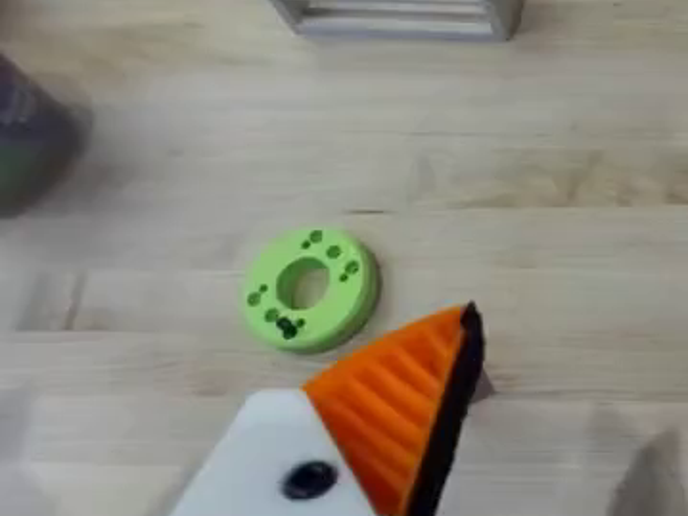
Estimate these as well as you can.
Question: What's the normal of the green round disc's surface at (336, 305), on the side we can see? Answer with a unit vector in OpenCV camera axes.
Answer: [-0.44, -0.39, -0.81]

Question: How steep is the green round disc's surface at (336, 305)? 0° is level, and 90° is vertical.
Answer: 1 deg

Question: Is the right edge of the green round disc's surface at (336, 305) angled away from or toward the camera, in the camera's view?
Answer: Toward

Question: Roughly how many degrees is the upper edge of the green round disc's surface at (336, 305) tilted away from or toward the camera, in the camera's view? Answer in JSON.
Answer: {"direction": "away", "degrees": 22}

